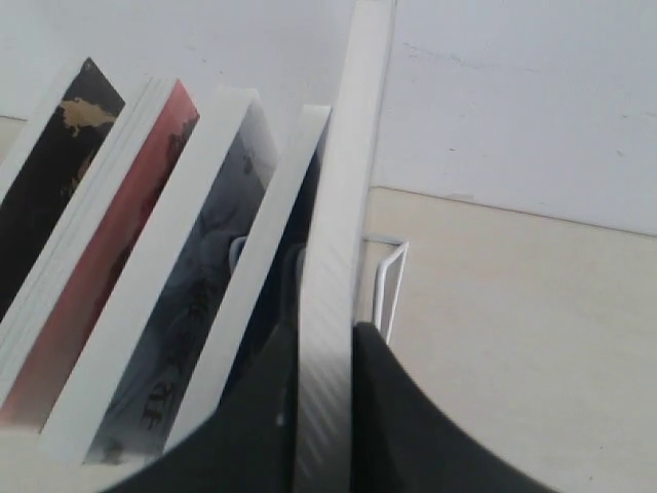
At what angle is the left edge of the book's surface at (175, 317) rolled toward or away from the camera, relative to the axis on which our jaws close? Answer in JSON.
{"direction": "toward", "degrees": 70}

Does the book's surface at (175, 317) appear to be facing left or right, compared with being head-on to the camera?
right

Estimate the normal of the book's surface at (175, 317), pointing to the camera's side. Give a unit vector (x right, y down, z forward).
(0.94, 0.17, -0.28)

